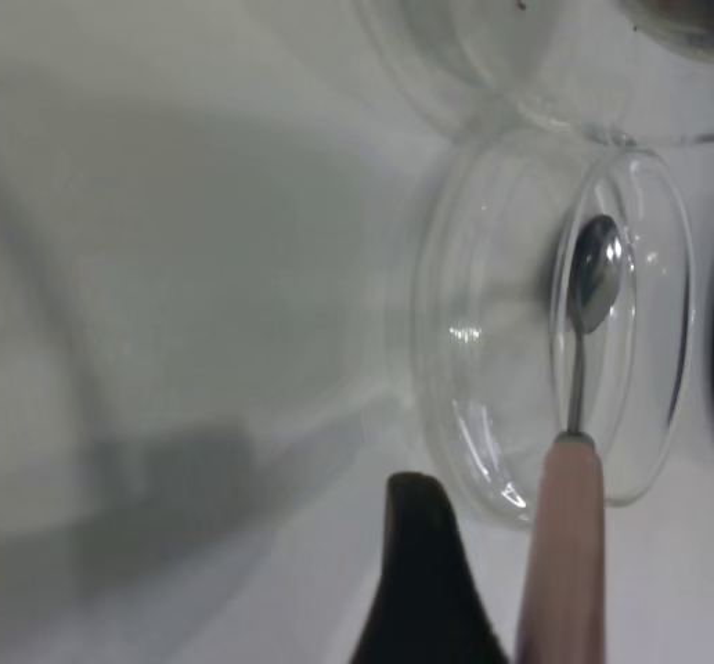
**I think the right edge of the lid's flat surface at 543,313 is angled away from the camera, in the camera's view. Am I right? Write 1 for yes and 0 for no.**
1

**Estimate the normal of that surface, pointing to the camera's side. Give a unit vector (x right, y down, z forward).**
[0.79, 0.08, -0.61]

